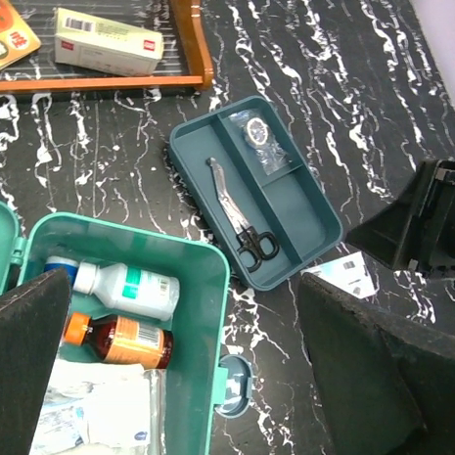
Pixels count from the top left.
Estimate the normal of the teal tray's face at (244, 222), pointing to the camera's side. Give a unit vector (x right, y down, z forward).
[0.41, -0.24, -0.88]

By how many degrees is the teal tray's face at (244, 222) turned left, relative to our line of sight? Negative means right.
-28

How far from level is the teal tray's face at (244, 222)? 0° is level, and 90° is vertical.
0 degrees

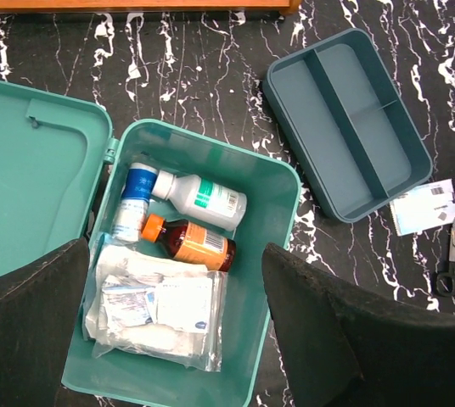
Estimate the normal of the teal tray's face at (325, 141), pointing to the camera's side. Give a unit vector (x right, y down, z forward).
[0.29, -0.08, -0.95]

